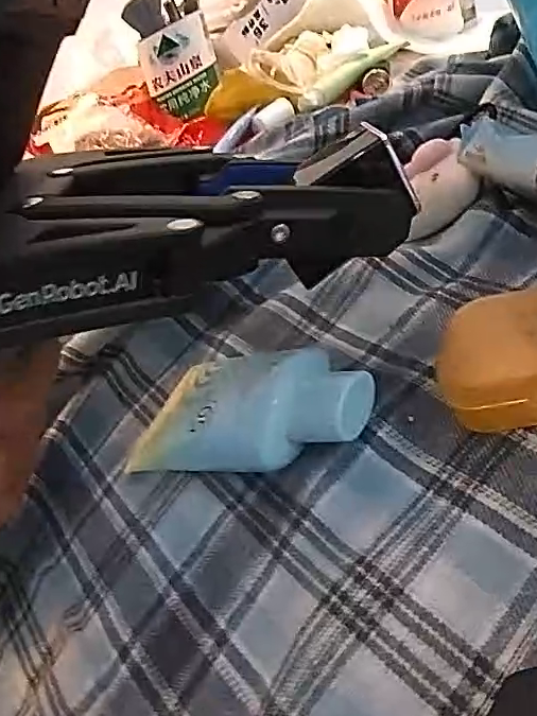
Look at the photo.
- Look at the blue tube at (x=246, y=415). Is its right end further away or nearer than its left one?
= Nearer.
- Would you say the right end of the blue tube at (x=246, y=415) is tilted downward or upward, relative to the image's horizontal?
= Up.
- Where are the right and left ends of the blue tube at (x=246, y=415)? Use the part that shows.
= (x=375, y=382) and (x=122, y=453)
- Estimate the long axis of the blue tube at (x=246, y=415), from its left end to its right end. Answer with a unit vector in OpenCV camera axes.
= x=0.77, y=-0.21, z=-0.60
